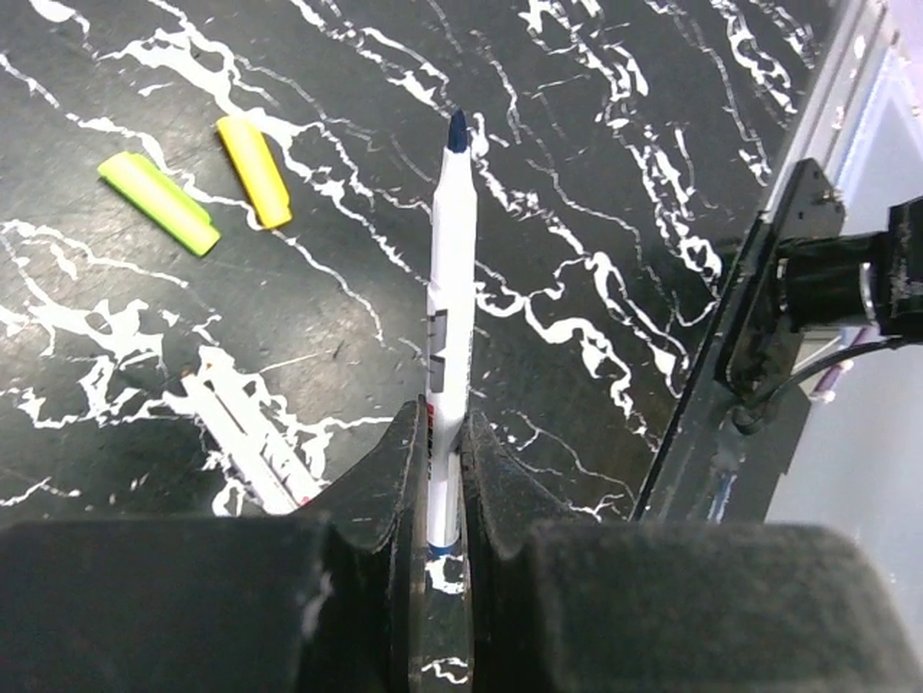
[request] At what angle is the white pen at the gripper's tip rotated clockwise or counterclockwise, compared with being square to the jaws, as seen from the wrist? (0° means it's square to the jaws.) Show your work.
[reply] Ends: upper (458,110); lower (441,553)
Axis, lower to upper (right, down, forward): x=0.04, y=-0.85, z=-0.53
Fingers: x=0.00, y=-0.76, z=0.65
Result: Clockwise by 2°.
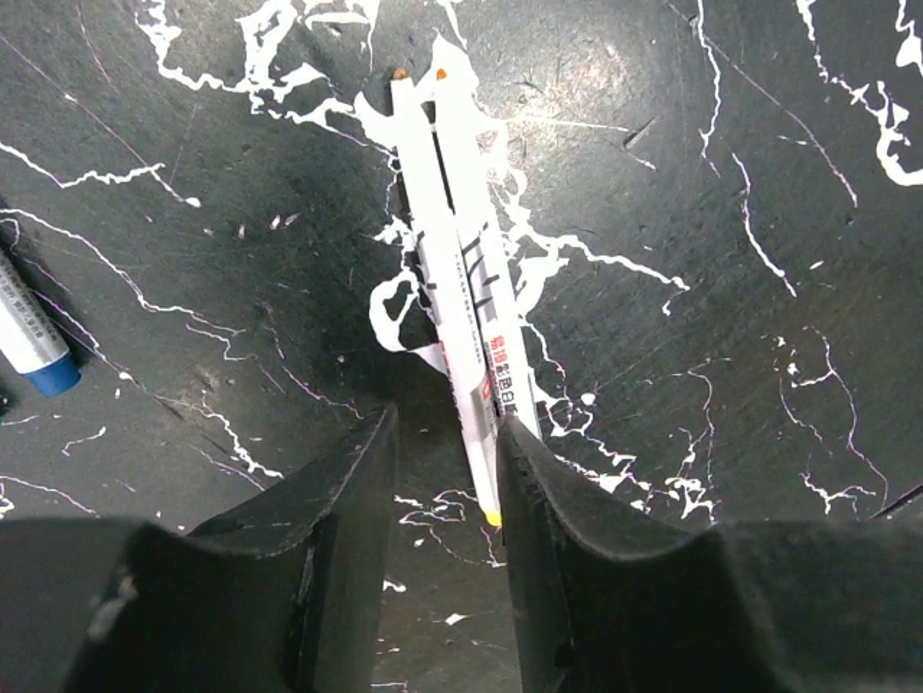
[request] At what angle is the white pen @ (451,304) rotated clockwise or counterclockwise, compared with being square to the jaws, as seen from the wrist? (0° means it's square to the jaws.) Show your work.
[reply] Ends: upper (399,69); lower (500,525)
Axis, lower to upper (right, down, forward): x=-0.19, y=-0.88, z=-0.44
Fingers: x=0.00, y=-0.76, z=0.65
Result: Counterclockwise by 13°.
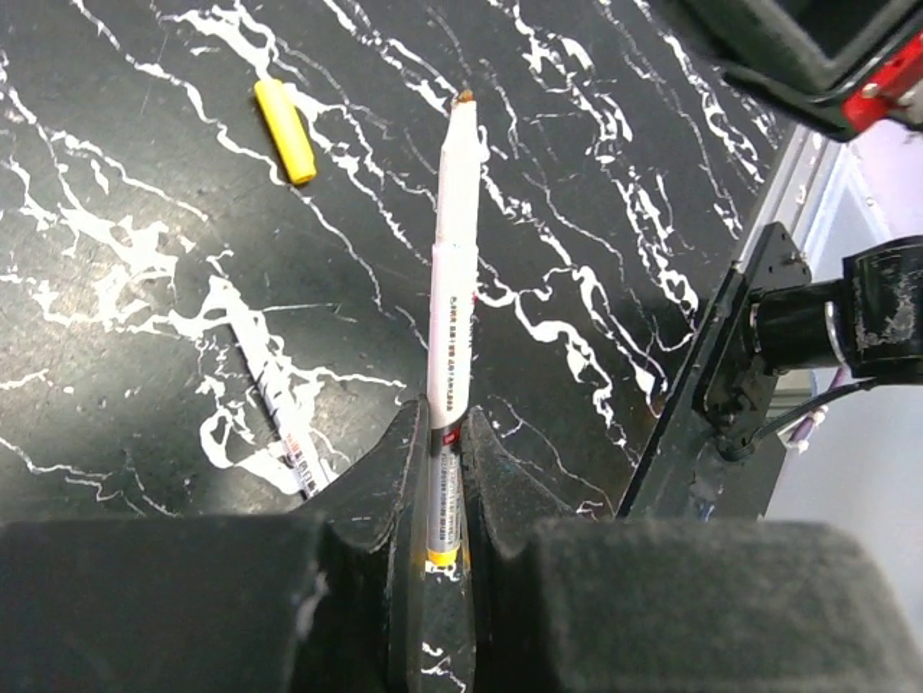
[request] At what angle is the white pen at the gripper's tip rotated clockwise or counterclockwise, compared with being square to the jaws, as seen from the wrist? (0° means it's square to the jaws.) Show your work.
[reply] Ends: upper (465,91); lower (438,566)
Axis, lower to upper (right, down, forward): x=0.06, y=-0.91, z=-0.41
Fingers: x=0.00, y=-0.76, z=0.65
Result: Clockwise by 3°.
